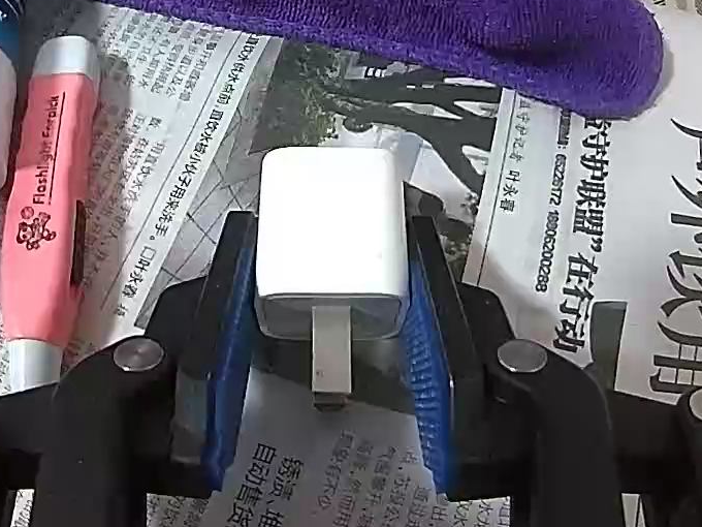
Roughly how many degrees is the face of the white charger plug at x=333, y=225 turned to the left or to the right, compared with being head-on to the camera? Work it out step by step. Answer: Normal (right, down, forward): x=-0.01, y=-0.39, z=-0.92
Result: to the left by 2°
